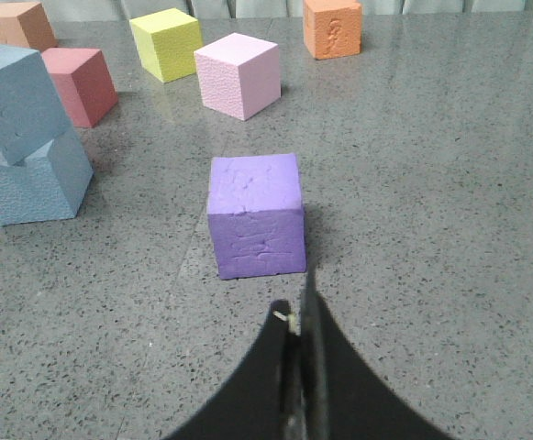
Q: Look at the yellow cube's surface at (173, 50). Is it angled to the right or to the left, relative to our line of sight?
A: to the right
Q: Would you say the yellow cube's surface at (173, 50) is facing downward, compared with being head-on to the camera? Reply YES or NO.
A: YES
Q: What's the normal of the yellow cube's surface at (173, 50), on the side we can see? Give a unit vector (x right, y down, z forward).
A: x=0.54, y=0.52, z=-0.66
